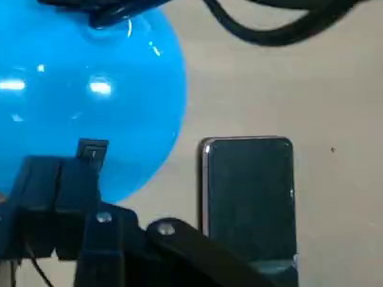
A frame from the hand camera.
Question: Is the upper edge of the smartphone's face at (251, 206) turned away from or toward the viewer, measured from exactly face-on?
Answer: Toward.

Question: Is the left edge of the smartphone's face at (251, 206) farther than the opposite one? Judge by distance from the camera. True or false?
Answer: False.

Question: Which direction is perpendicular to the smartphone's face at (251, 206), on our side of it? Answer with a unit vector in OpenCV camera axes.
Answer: x=0.57, y=0.09, z=-0.82

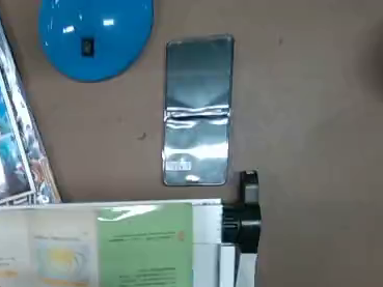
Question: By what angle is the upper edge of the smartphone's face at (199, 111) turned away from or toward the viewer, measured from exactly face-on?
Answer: Away by 7°.

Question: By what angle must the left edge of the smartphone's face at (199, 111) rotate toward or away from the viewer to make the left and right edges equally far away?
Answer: Turn it away from the viewer by 2°.

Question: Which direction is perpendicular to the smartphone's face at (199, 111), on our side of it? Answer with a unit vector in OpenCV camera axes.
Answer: x=0.03, y=-0.05, z=-1.00

